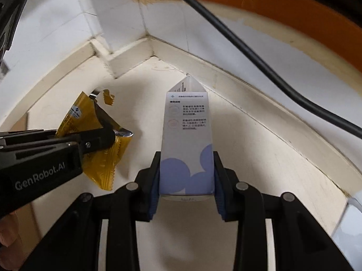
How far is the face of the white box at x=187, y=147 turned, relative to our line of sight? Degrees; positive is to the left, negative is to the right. 3
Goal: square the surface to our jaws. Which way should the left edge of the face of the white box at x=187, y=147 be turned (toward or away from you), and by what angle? Turn it toward me by 3 degrees.
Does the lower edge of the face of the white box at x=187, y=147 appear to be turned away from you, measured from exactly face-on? No.
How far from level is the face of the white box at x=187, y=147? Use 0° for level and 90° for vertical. 3 degrees.
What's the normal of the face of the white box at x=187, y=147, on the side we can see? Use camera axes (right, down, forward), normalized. (-0.08, -0.46, -0.88)
